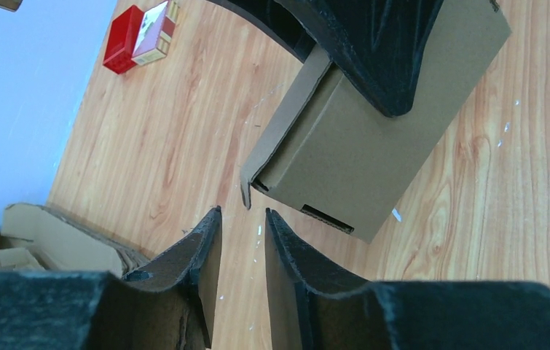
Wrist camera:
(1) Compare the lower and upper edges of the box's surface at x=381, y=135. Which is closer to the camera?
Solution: the upper edge
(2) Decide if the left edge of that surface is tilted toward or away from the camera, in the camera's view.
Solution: toward the camera
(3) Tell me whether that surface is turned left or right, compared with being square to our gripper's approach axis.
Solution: right
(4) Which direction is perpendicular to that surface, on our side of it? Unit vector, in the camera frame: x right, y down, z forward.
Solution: [0.48, 0.37, -0.80]
